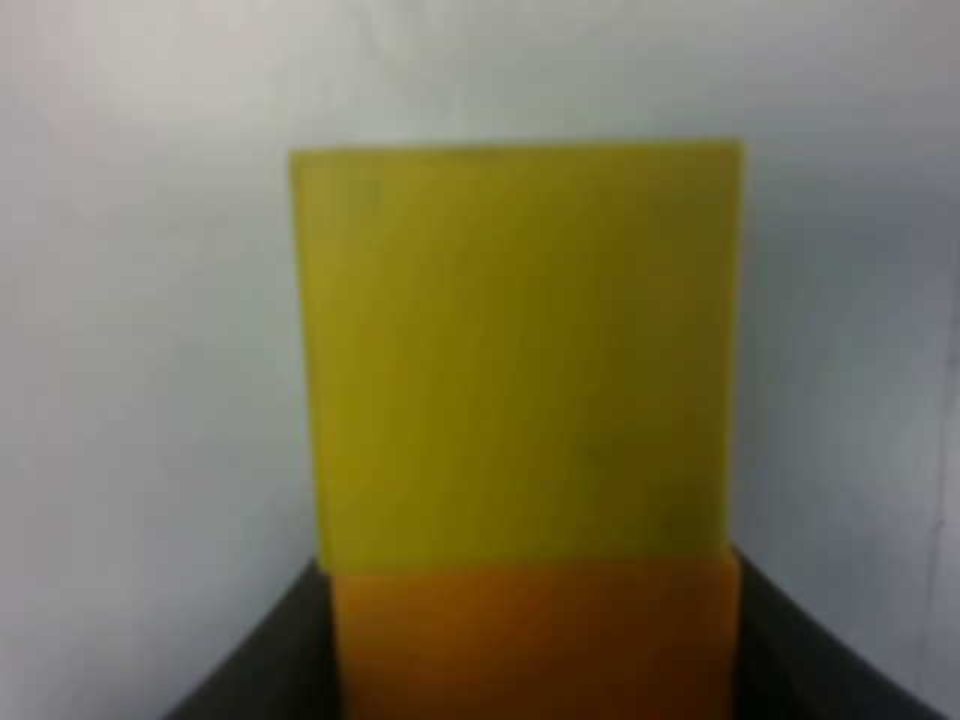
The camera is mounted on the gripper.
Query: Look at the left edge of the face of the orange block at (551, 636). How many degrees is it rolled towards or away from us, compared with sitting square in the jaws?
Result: 1° away from us.
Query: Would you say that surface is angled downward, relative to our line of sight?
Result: Yes.
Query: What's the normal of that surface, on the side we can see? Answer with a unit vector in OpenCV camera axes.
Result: [0.02, 0.17, -0.99]
